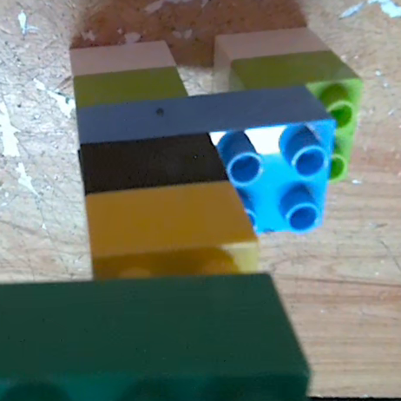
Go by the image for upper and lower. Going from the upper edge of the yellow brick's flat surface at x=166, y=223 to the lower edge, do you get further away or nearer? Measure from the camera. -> nearer
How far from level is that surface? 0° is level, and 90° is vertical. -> 88 degrees
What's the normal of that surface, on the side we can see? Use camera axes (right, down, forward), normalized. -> [0.06, -0.79, -0.61]
